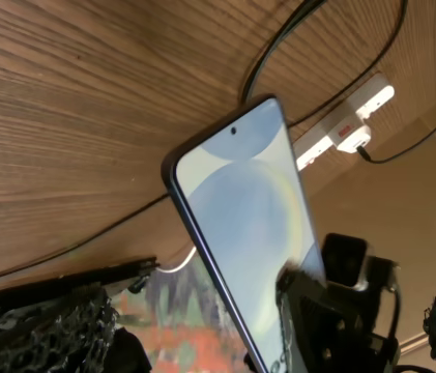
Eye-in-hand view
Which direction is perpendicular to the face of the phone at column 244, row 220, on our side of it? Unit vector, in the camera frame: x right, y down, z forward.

(0.63, 0.11, -0.77)

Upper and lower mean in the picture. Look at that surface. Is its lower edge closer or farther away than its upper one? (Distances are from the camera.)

farther away

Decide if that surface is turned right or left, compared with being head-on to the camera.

right

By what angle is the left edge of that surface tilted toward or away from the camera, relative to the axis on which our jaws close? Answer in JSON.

{"direction": "toward", "degrees": 49}

